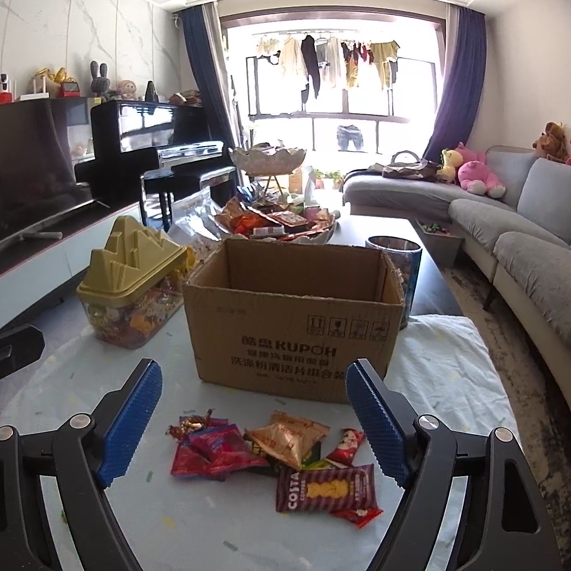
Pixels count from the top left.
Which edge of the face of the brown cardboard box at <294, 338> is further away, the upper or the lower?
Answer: lower
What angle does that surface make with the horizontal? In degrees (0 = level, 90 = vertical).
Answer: 89 degrees
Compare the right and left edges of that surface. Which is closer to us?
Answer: right
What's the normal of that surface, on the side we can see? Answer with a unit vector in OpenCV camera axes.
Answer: [-0.18, 0.48, -0.86]
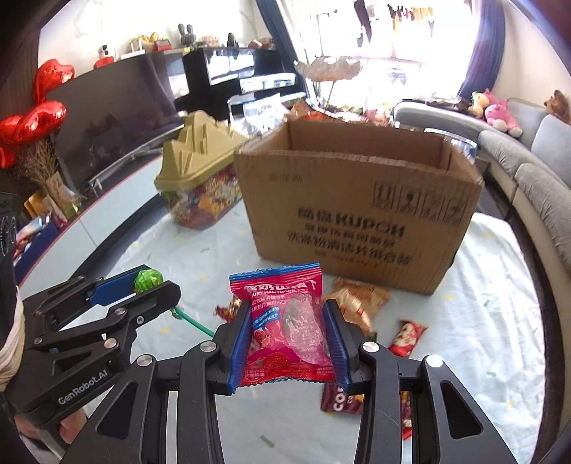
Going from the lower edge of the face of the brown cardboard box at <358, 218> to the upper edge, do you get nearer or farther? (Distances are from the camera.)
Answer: nearer
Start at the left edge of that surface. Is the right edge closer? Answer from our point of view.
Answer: yes
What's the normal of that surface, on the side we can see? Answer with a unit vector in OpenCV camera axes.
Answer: [-0.41, 0.63, -0.66]
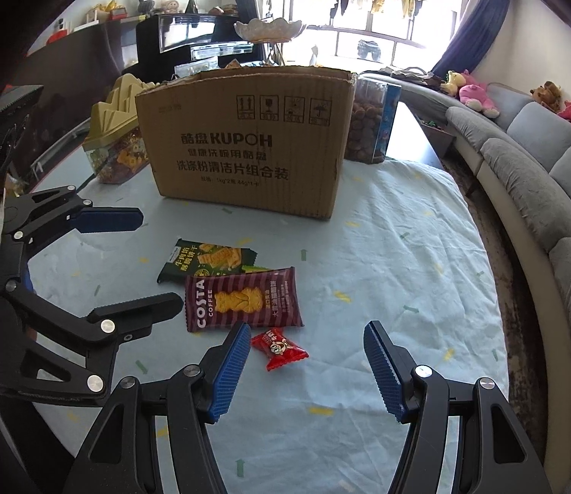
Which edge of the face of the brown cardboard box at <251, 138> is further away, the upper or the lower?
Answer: lower
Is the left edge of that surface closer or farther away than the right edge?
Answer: farther away
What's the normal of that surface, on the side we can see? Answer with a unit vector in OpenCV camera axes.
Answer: [-0.26, 0.74, -0.62]
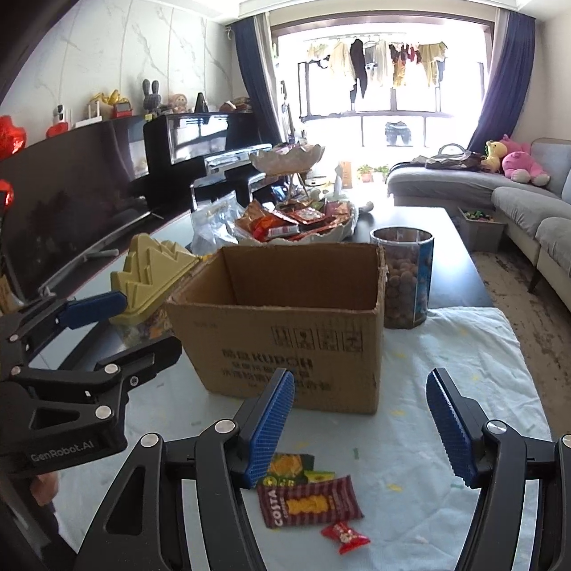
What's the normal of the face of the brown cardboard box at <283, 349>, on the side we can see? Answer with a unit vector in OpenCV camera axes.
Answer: [-0.33, 0.52, -0.79]
